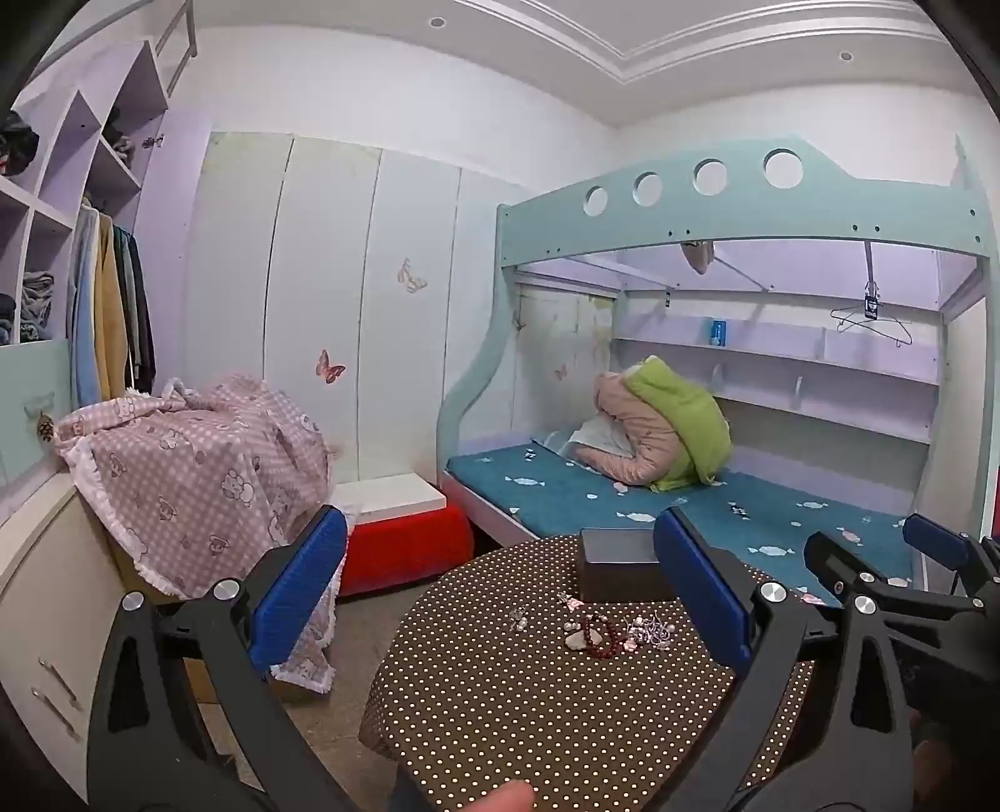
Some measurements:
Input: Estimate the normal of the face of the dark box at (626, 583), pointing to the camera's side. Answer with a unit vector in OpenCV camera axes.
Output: x=-0.12, y=0.18, z=-0.98
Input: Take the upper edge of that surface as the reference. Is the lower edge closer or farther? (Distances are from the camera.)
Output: Farther
